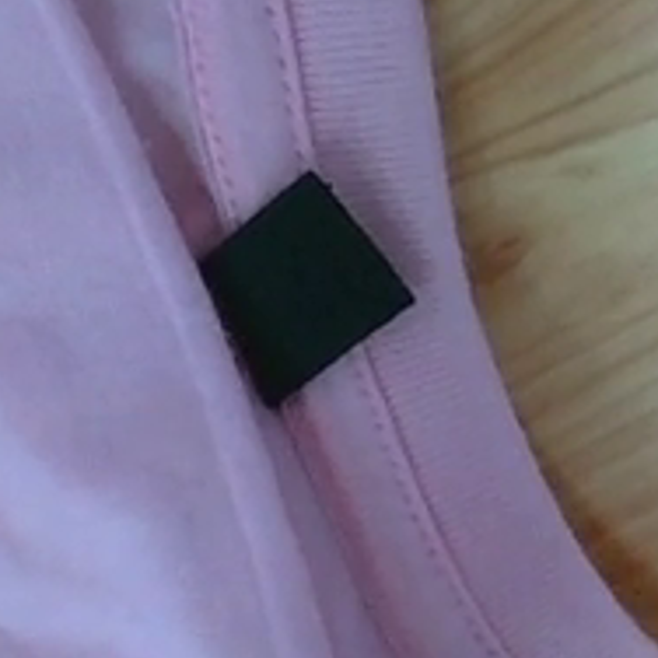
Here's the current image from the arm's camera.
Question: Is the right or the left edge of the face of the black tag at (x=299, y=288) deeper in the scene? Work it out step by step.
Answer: Normal (right, down, forward): (-0.16, 0.33, -0.93)
Result: Left.

